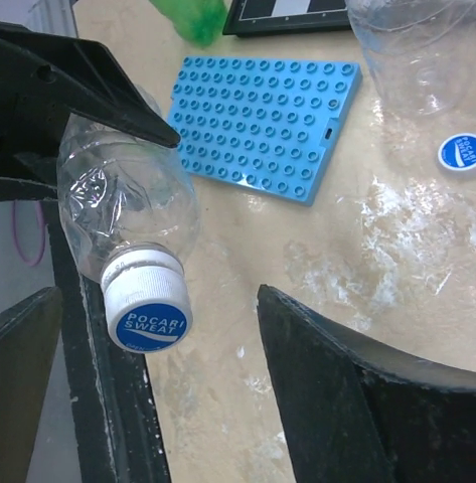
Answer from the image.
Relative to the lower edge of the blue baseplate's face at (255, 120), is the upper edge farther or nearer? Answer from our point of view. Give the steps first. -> Normal (right, down, forward): [-0.41, -0.19, -0.89]
Result: Farther
